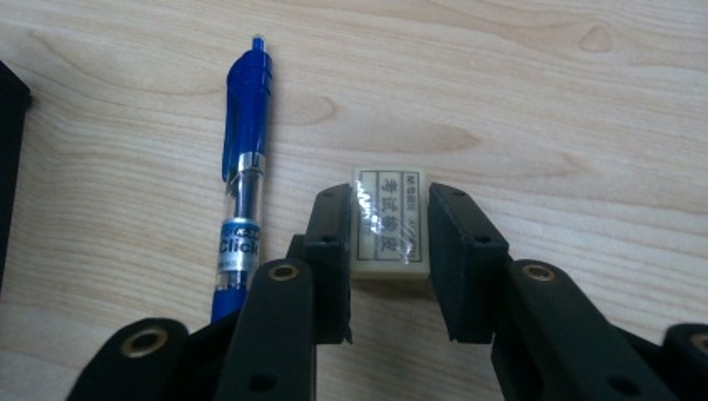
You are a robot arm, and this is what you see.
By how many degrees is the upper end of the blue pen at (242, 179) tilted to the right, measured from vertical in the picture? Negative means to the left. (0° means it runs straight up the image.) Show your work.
Ends: upper (253, 34); lower (233, 321)
Result: 4

